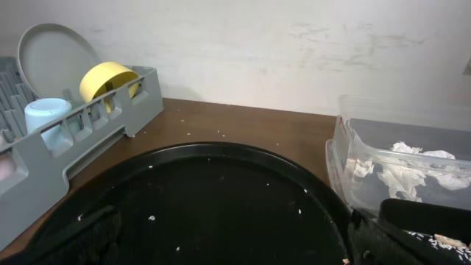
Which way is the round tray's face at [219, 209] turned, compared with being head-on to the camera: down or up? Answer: Up.
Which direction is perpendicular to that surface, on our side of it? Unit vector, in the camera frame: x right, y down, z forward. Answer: x=0.01, y=-0.87, z=-0.49
